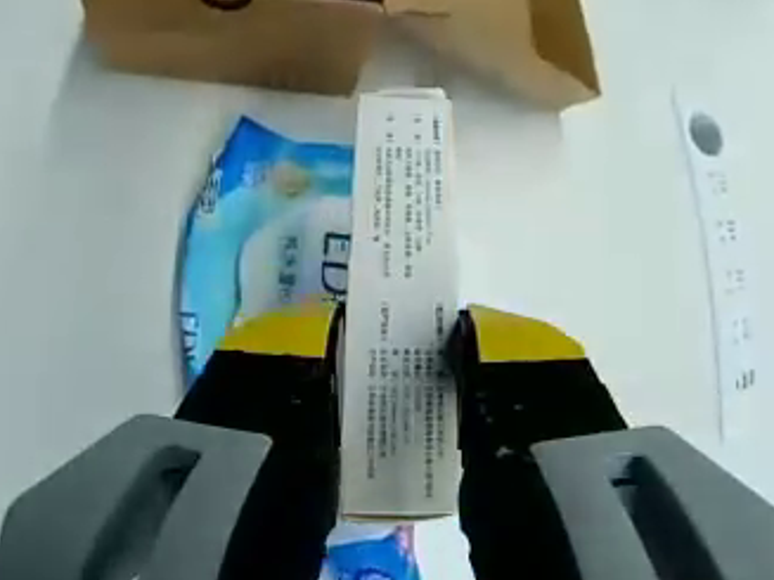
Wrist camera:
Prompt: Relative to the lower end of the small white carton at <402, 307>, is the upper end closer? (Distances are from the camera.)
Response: no

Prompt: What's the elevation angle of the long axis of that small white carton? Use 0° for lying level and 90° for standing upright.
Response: 7 deg

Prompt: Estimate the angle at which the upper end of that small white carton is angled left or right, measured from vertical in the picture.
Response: 1 deg right

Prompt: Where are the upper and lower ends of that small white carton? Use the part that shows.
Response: <405, 90> and <398, 519>

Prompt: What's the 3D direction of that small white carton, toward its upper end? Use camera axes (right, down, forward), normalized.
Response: [0.03, -0.97, 0.24]

